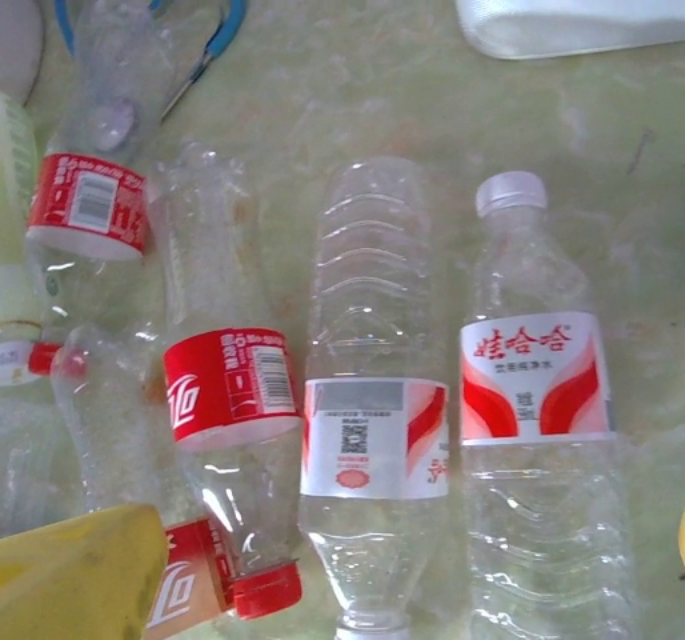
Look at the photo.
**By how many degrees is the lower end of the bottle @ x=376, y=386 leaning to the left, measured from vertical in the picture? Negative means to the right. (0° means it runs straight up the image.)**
1

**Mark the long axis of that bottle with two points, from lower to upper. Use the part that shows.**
x=374, y=639 and x=378, y=157

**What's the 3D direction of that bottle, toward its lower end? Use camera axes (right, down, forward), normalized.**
(-0.02, 0.98, -0.22)

